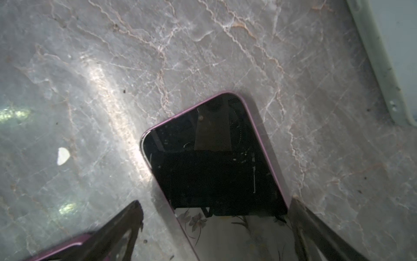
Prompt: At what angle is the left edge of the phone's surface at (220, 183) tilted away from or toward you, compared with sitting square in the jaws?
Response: 1° away

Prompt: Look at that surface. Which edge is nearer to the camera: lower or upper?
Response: Upper

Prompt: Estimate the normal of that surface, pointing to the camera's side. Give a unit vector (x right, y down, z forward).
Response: (-0.04, 0.16, -0.99)

